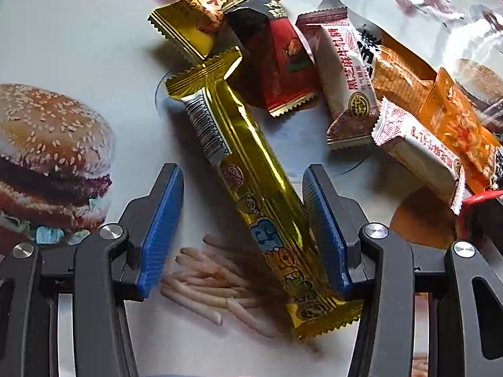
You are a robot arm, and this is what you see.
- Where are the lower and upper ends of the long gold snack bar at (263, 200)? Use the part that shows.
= (335, 330) and (194, 66)
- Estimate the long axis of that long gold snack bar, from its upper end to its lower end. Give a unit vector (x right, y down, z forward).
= [0.46, 0.89, -0.03]
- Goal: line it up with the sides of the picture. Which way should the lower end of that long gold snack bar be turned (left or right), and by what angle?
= turn it 28 degrees left
